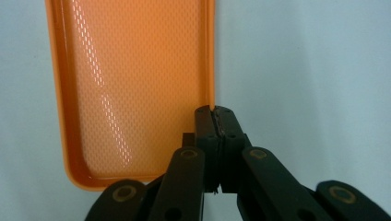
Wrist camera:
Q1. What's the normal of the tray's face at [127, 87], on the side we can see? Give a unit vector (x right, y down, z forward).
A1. x=0.11, y=0.14, z=-0.98

